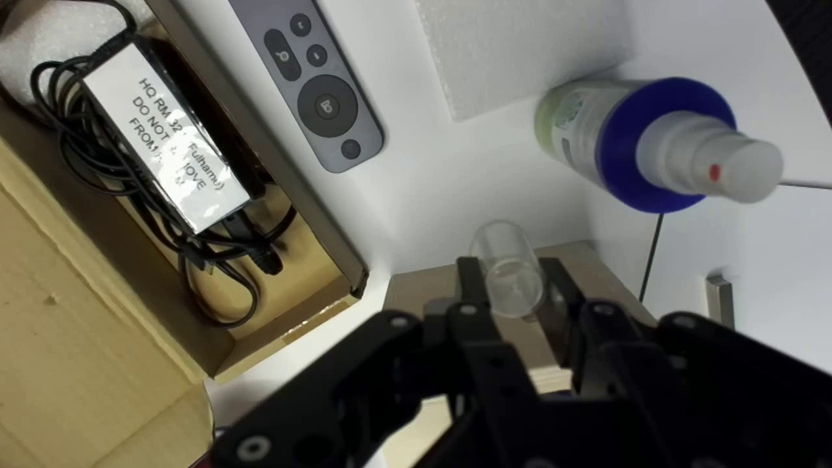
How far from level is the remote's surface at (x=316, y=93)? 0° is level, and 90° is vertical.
2 deg
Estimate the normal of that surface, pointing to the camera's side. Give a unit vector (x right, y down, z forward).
[-0.04, 0.29, -0.96]
